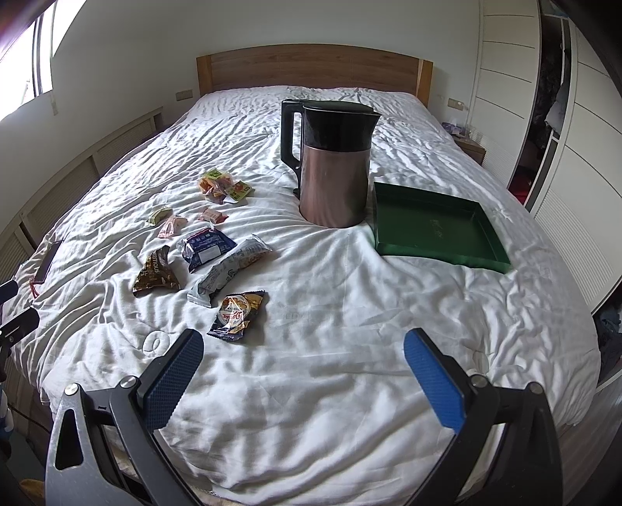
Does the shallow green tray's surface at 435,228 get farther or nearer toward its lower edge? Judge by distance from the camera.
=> Nearer.
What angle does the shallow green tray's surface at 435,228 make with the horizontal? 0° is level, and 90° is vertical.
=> 1°.
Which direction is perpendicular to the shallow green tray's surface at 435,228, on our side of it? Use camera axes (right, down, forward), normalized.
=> x=0.02, y=-0.69, z=-0.72
